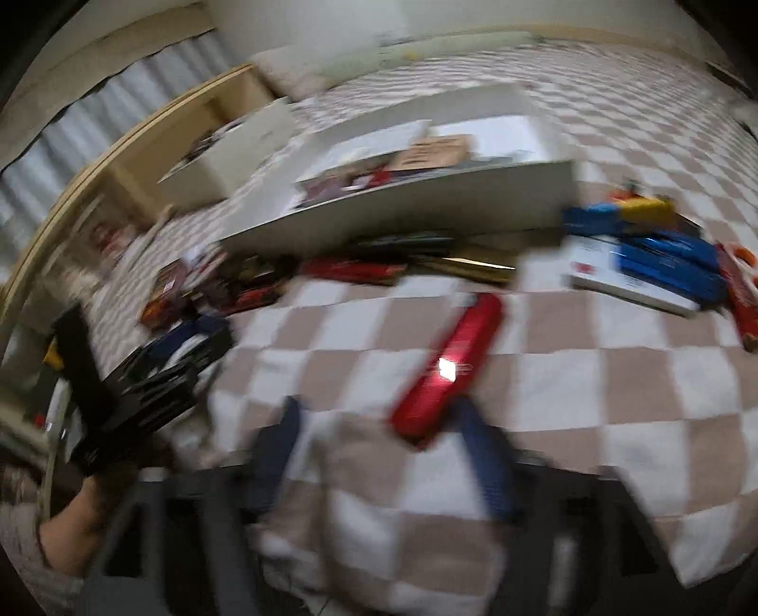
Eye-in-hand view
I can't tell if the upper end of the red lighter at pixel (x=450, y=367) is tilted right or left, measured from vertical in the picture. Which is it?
Right
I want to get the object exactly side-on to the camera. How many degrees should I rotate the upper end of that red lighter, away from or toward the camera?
Turn it 24 degrees toward the camera
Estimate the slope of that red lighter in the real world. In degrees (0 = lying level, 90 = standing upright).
2 degrees
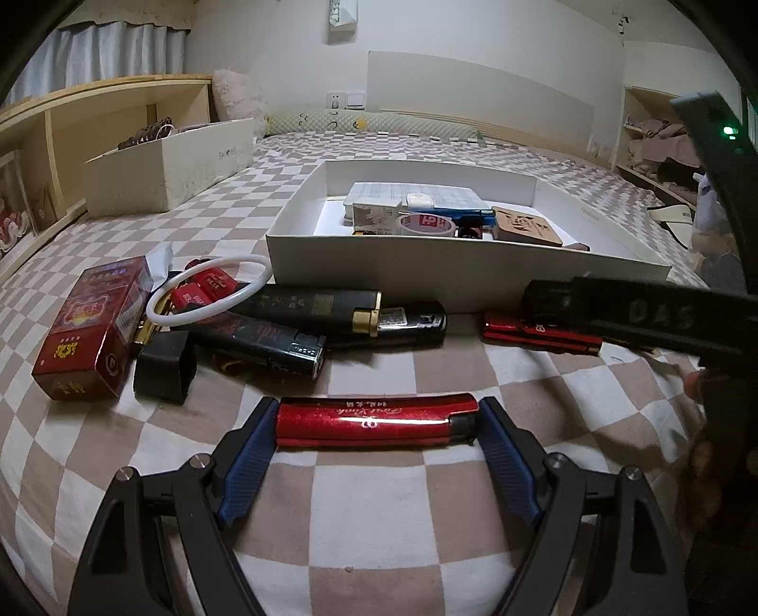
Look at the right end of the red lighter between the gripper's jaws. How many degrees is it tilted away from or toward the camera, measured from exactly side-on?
3 degrees away from the camera
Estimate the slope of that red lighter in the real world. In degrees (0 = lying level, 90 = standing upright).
0 degrees
